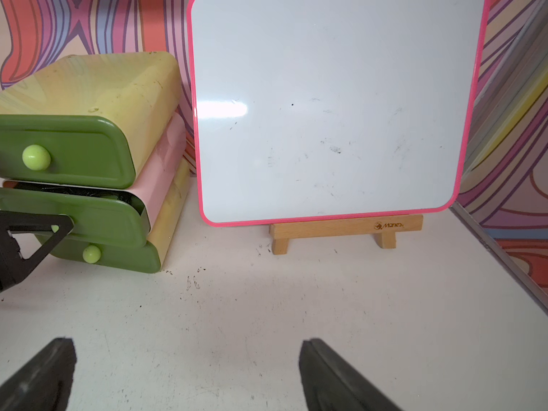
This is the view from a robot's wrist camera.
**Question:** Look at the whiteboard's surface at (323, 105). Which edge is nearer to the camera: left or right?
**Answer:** the left edge

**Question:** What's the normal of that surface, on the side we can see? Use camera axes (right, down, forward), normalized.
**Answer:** x=0.28, y=0.21, z=-0.94

